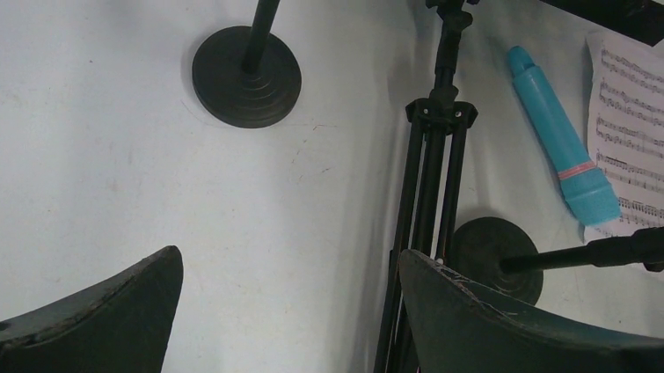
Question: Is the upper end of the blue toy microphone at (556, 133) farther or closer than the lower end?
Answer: farther

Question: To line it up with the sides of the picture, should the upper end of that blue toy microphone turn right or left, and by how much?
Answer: turn it right by 27°

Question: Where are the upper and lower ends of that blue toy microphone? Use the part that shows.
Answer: (512, 48) and (603, 223)

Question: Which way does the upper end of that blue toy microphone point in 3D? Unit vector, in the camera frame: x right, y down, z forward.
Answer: (-0.32, -0.91, 0.26)

